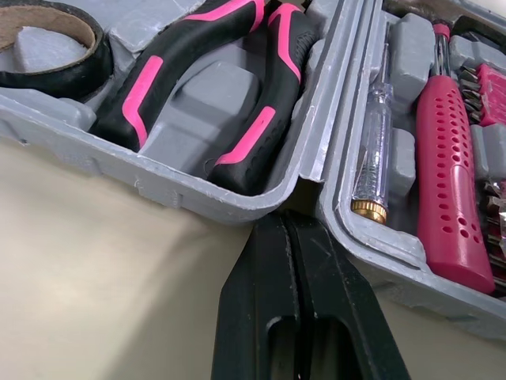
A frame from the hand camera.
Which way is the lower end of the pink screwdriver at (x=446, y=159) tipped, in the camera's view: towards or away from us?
towards

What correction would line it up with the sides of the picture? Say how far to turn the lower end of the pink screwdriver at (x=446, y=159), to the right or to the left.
turn it left by 4 deg

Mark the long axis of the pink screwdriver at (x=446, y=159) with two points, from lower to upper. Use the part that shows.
(x=454, y=291) and (x=436, y=24)

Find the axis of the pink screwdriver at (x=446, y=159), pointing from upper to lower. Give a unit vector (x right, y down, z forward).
[-0.30, 0.77, -0.56]

